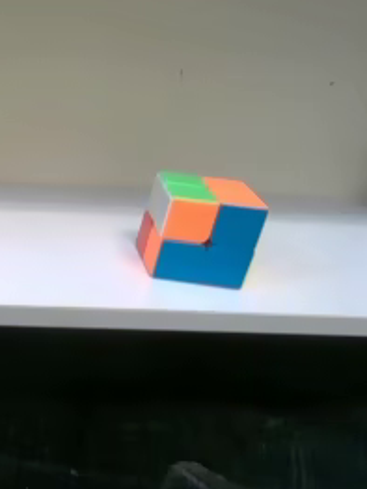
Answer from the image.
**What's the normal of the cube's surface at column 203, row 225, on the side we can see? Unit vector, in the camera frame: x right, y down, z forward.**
[0.22, 0.42, -0.88]

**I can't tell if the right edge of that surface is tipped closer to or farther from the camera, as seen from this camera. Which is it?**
Farther from the camera

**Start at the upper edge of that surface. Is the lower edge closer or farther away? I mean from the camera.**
Farther away

